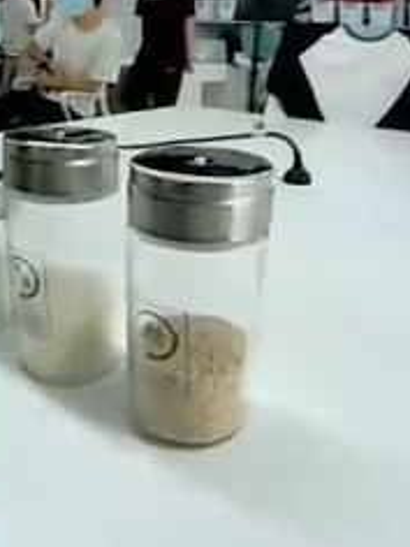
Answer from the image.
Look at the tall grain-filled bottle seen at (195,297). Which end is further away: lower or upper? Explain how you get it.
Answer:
Ends: upper (207,146); lower (182,445)
Axis, lower to upper (right, down, forward): (0.07, -0.89, -0.44)
Result: The lower end
